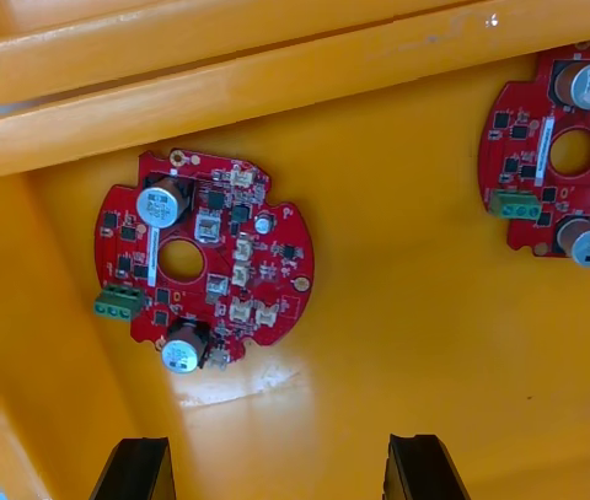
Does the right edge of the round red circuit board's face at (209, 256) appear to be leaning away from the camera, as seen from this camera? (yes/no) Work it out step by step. Normal (right, down, forward): x=-0.09, y=0.38, z=-0.92
Result: no
